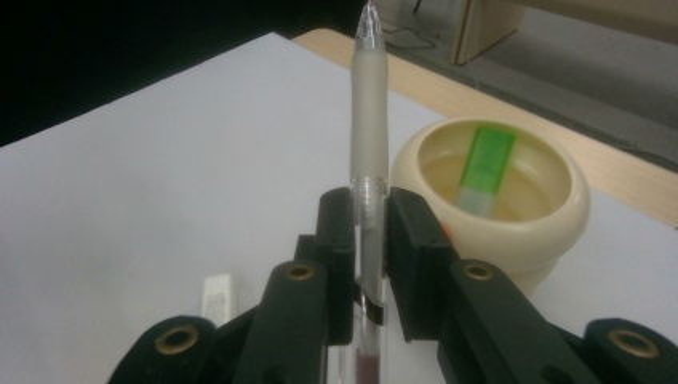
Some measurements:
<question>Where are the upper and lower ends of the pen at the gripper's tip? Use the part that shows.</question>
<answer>[369, 2] and [370, 383]</answer>
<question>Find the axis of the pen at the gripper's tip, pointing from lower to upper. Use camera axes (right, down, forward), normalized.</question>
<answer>(0.01, -0.99, 0.12)</answer>
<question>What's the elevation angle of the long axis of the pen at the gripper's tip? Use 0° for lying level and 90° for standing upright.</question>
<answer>35 degrees</answer>
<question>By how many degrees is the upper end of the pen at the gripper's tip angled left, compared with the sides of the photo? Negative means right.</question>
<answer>0</answer>
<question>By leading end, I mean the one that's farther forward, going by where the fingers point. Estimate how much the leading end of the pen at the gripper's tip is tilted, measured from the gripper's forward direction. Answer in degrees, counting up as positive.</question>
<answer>66</answer>
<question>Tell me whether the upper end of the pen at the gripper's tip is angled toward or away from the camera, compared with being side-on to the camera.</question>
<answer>Away</answer>
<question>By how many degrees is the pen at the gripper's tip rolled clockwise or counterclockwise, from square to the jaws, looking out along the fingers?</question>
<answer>0 degrees</answer>
